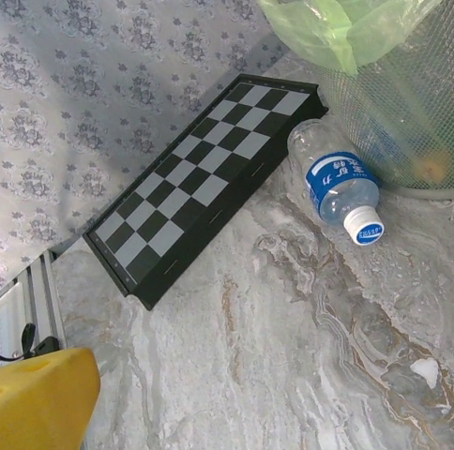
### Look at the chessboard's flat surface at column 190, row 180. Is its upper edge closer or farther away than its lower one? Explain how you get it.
Normal (right, down, forward): [-0.52, -0.55, -0.65]
Result: Farther away

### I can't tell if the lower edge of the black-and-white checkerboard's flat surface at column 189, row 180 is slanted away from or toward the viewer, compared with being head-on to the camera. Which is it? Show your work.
Normal (right, down, forward): [-0.52, -0.56, -0.64]
Result: Toward

